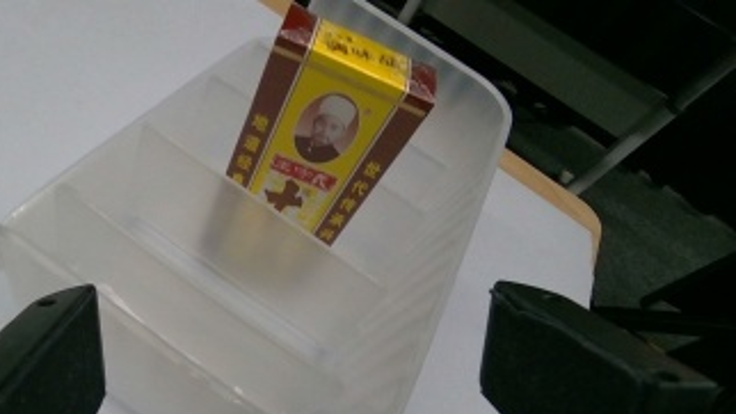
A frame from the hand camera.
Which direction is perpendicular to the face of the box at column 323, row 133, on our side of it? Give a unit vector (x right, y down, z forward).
(-0.08, 0.69, -0.72)
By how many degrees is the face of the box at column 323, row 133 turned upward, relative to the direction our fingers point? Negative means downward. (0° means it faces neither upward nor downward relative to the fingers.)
-35
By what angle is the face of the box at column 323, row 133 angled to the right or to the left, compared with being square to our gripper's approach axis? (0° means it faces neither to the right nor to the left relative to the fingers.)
16 degrees left
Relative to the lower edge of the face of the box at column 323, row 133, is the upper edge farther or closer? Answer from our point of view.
Closer
